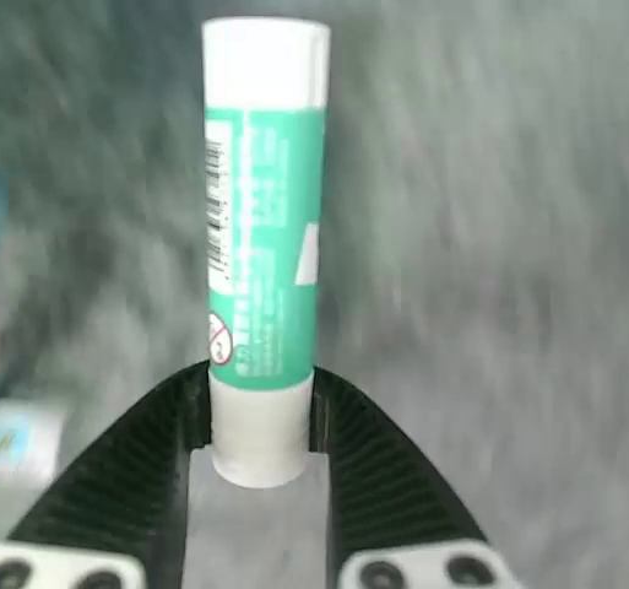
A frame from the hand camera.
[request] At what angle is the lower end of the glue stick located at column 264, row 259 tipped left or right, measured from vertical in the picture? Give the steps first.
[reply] Ends: lower column 260, row 487; upper column 268, row 17
Result: 1° left
